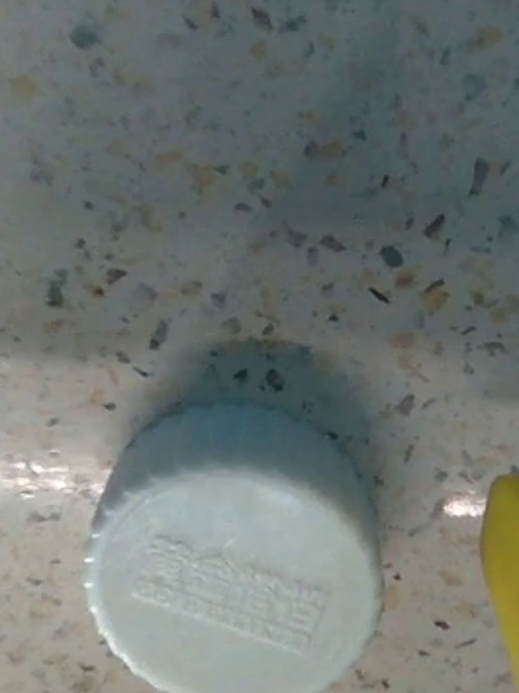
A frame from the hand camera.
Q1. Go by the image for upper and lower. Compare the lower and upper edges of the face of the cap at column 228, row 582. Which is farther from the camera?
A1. lower

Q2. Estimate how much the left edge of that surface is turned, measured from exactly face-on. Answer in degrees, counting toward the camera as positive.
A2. -6

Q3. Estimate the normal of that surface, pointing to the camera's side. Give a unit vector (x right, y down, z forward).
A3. [-0.04, 0.36, -0.93]

